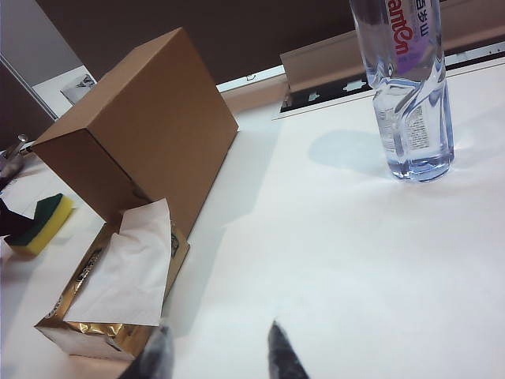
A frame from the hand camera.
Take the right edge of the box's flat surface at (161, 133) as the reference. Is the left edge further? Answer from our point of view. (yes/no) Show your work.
Normal (right, down, forward): [0.87, -0.13, -0.47]
Result: no
